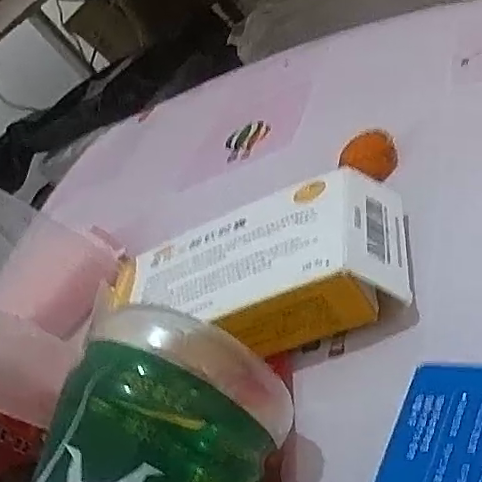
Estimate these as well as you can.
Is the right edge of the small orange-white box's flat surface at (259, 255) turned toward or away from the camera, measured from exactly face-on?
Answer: toward
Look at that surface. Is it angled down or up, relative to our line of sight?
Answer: up
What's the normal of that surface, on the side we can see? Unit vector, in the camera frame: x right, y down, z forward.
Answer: x=-0.50, y=-0.71, z=-0.49
